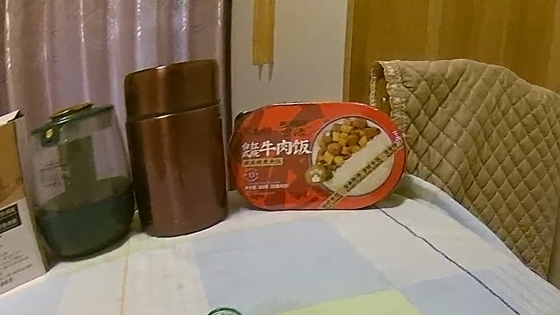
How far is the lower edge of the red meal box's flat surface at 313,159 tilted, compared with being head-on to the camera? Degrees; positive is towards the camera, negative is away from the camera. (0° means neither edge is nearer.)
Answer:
3
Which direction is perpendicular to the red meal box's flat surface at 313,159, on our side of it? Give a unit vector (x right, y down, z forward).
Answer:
[-0.16, -0.05, -0.99]
